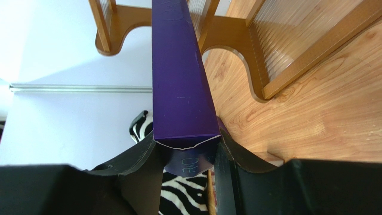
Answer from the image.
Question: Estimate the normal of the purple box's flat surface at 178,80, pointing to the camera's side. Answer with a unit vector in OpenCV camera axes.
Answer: [-0.01, -0.55, -0.83]

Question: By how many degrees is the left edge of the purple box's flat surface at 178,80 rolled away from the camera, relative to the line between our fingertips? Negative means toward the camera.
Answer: 0

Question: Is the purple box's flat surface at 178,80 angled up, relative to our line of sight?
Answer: yes

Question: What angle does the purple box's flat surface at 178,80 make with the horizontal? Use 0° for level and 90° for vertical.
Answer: 82 degrees

